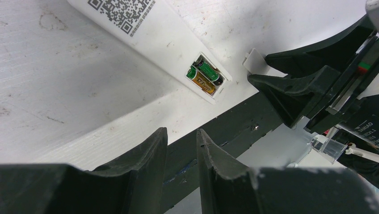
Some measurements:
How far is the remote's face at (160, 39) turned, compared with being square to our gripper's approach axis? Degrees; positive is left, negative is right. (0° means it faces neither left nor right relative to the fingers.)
-39
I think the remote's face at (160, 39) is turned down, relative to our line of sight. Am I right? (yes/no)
Yes.
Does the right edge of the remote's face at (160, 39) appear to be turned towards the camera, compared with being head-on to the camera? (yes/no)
No.
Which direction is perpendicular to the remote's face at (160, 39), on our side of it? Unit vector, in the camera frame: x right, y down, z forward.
[0.61, 0.47, -0.64]
